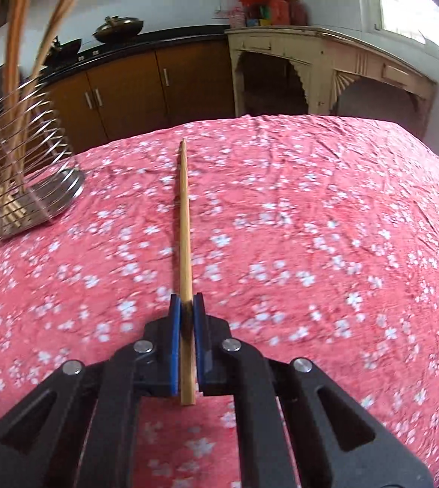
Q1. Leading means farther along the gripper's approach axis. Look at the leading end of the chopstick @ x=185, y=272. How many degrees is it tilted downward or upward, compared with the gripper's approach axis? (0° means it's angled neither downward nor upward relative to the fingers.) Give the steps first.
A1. Ends: upper x=182, y=138; lower x=189, y=405
Axis, lower to upper (right, down, forward): x=-0.11, y=-0.77, z=0.62
Fingers: x=-0.14, y=-0.25, z=0.96
Result: Up by 36 degrees

